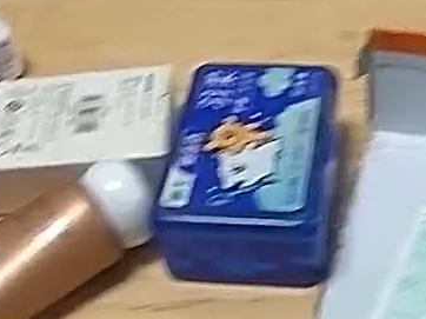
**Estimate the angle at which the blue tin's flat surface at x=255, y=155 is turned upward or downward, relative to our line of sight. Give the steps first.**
Normal (right, down, forward): (-0.12, -0.73, -0.67)
Result: Up by 47°.

